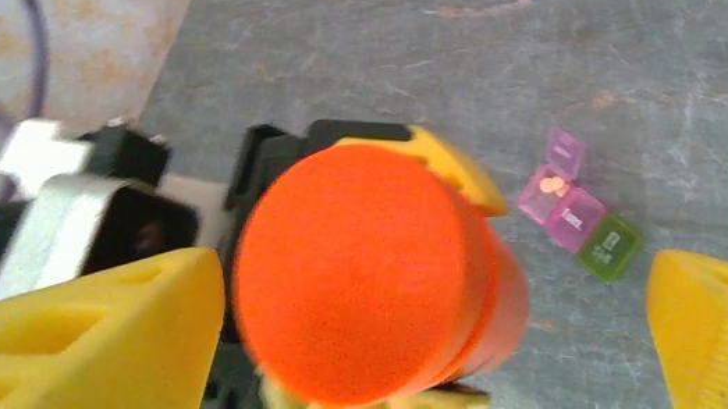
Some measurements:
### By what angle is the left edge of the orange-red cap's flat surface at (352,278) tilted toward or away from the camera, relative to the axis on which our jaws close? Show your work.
Normal (right, down, forward): (-0.31, -0.21, -0.93)
Line between the fingertips: (0.99, 0.01, -0.13)
Result: Away from the camera by 11 degrees.

